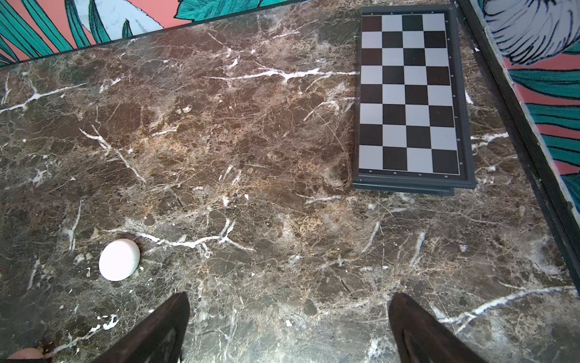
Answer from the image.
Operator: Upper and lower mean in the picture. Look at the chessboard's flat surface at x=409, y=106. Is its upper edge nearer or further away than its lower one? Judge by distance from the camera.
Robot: further away
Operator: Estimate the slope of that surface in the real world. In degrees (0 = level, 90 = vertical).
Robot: 1°
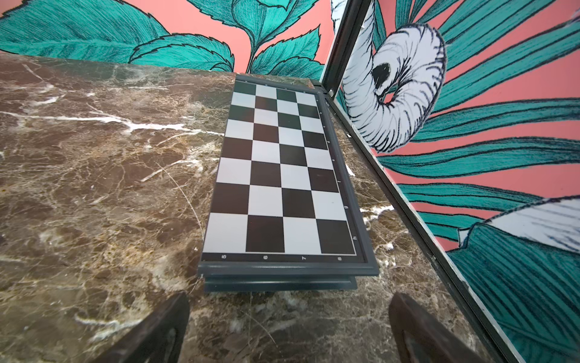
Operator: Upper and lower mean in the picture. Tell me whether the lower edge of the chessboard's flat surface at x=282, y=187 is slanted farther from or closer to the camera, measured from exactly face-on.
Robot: closer
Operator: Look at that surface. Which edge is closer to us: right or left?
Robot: left
